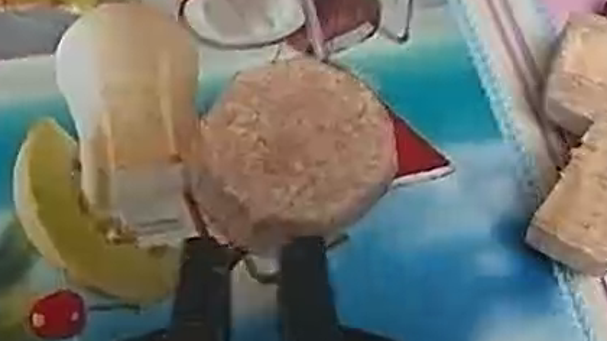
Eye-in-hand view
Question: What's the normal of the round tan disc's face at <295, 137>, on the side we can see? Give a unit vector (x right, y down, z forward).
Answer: x=0.08, y=-0.47, z=-0.88

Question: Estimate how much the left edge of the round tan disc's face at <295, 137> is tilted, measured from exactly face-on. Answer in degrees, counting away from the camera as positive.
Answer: -5

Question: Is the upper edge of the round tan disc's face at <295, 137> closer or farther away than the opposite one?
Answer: farther away

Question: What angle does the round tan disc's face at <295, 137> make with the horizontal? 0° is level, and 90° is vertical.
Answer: 4 deg

